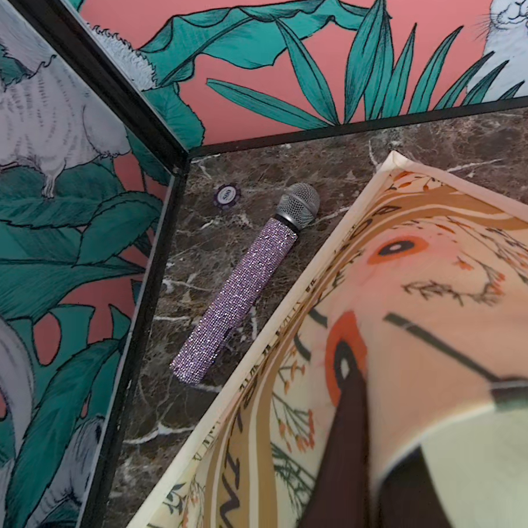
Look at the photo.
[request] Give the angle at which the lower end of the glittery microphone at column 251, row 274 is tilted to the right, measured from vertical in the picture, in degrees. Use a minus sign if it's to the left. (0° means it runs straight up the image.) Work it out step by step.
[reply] Ends: lower column 179, row 378; upper column 312, row 187
Result: -35
